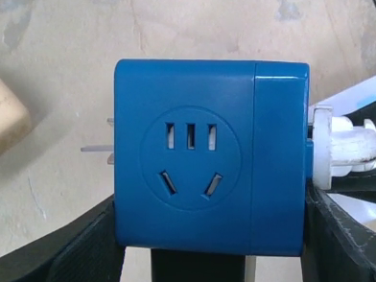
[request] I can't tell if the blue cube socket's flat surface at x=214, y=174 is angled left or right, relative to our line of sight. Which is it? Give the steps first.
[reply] Normal (right, down, forward): x=-0.22, y=0.06, z=-0.97
Result: Left
